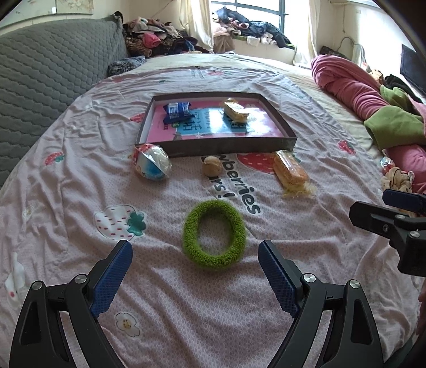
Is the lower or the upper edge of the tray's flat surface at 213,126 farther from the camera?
Upper
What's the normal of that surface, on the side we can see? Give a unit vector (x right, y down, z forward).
[0.04, -0.63, -0.78]
